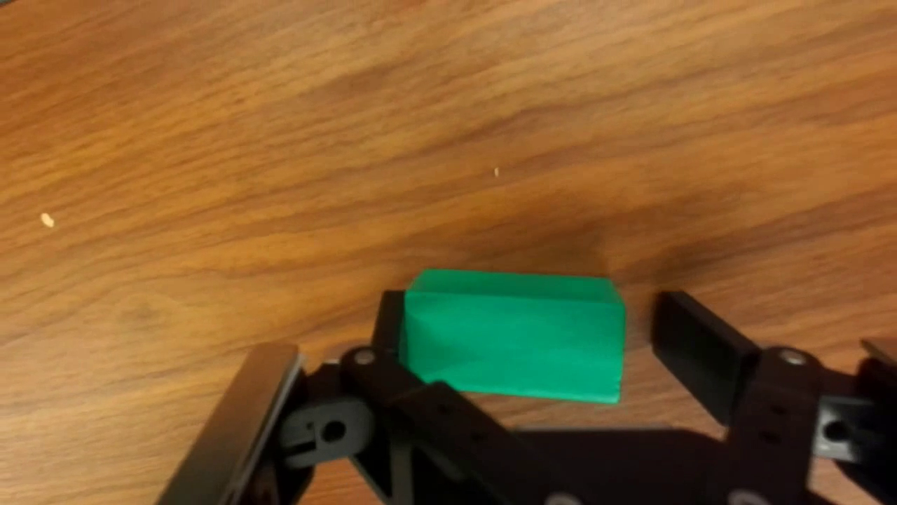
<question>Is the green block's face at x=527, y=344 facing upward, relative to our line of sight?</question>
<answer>no</answer>
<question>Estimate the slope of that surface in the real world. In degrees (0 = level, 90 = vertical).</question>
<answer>6 degrees</answer>
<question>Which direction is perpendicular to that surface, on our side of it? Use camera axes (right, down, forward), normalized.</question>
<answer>[-0.17, 0.12, -0.98]</answer>
